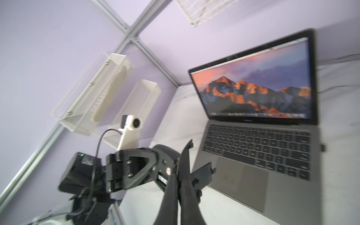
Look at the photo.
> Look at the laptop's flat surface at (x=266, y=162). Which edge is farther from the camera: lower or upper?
Upper.
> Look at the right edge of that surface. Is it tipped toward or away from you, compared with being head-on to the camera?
Toward.
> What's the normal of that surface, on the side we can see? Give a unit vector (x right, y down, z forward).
[-0.64, -0.50, -0.58]
